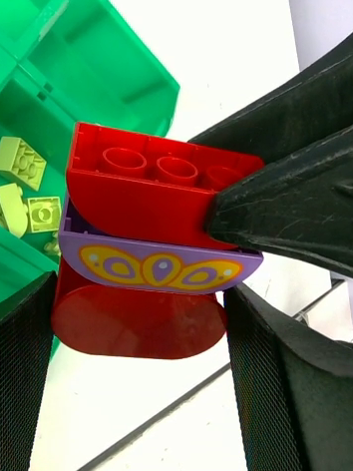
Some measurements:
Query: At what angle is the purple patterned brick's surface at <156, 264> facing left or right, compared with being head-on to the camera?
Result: right by 1 degree
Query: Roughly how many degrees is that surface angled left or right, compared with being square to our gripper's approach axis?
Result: right by 1 degree
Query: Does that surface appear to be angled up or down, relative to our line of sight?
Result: down
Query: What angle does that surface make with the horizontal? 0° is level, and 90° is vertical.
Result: 63 degrees
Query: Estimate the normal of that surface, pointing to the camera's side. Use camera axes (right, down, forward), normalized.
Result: x=0.04, y=0.77, z=-0.64
